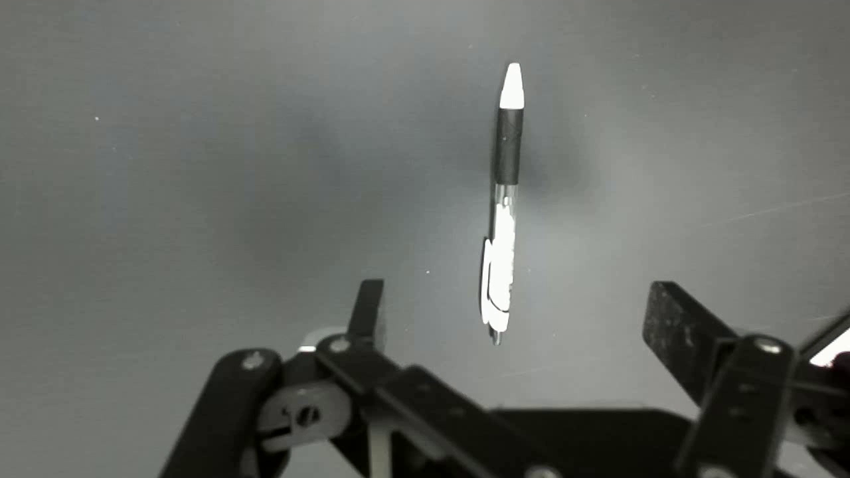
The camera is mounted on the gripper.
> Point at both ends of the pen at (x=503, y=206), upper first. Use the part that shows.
(x=515, y=62) and (x=491, y=344)
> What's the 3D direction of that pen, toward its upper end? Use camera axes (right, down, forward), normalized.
[0.03, -0.95, -0.30]
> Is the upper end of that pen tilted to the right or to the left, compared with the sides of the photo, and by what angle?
To the right by 5°.
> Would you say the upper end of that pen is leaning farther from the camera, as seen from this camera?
No.
